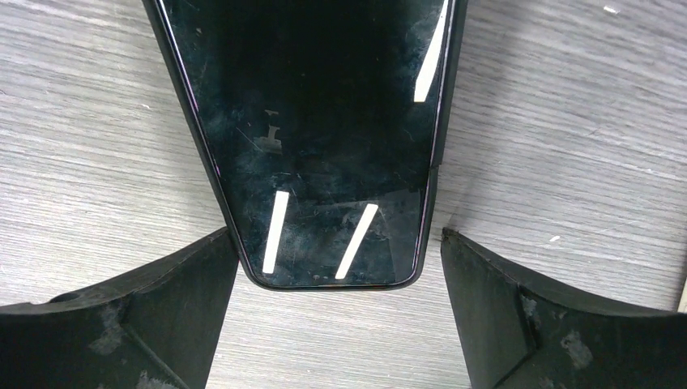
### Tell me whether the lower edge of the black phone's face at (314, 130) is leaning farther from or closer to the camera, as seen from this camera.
farther

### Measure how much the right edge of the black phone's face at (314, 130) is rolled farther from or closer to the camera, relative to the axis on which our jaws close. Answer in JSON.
{"direction": "none", "degrees": 0}

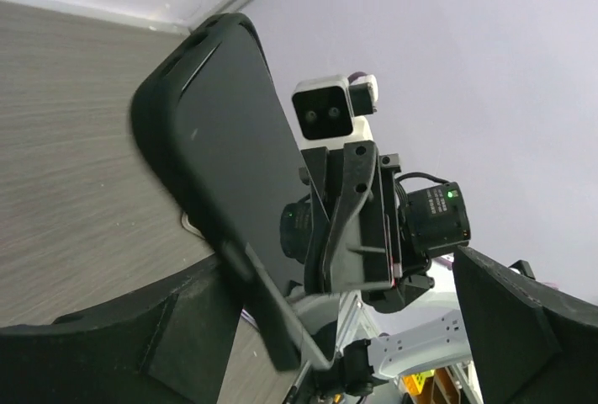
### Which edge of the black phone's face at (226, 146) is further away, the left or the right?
the right edge

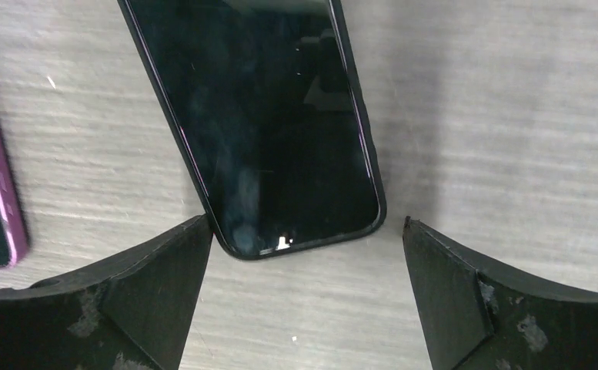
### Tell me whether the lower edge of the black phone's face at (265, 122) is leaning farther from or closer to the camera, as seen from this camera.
farther

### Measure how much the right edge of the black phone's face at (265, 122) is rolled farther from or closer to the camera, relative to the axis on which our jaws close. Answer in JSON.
{"direction": "closer", "degrees": 1}

